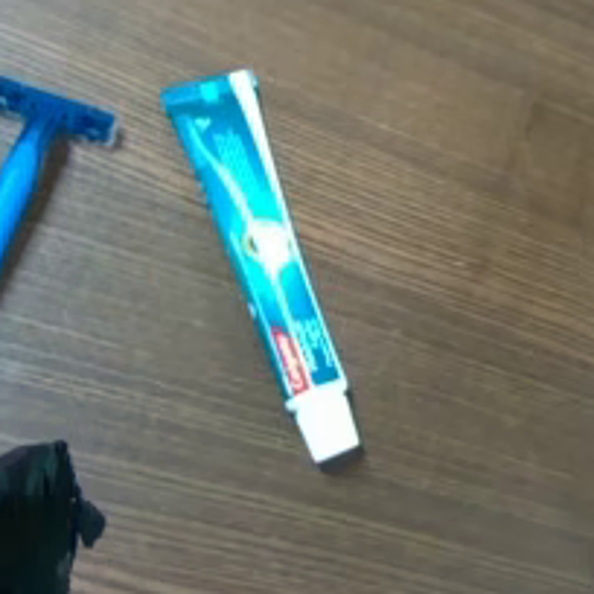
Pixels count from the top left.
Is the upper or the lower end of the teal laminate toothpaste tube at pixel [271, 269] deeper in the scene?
Upper.
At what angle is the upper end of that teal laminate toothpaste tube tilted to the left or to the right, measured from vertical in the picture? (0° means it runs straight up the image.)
Left by 20 degrees.
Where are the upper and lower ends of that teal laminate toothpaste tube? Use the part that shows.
[202, 78] and [341, 460]
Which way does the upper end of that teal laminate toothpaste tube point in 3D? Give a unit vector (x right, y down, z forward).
x=-0.34, y=-0.91, z=0.23
